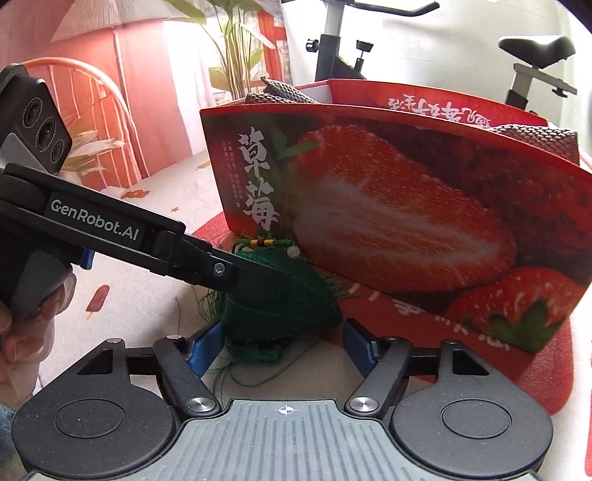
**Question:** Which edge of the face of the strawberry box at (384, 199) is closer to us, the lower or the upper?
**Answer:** upper

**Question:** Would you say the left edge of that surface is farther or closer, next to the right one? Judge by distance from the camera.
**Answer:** farther

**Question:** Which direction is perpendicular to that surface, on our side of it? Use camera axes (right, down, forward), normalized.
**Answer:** x=-0.58, y=0.52, z=-0.62

